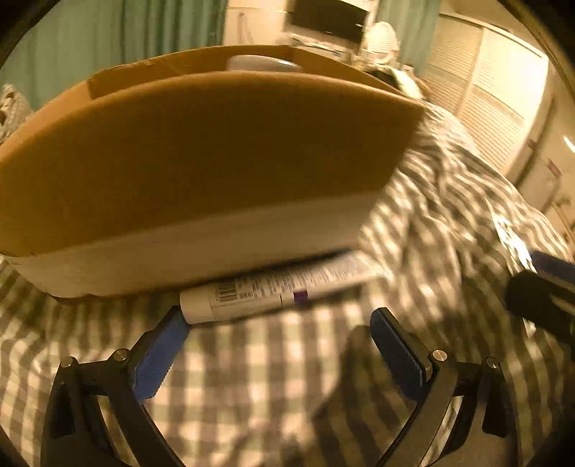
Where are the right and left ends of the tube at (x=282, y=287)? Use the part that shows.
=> (x=382, y=259) and (x=180, y=310)
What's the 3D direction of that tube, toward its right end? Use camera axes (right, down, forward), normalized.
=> x=0.93, y=-0.17, z=0.31
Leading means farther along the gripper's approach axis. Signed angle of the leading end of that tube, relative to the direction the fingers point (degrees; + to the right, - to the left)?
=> 73
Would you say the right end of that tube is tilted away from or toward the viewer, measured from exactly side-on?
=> Away.
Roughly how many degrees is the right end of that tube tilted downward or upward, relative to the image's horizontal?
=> 14° up.
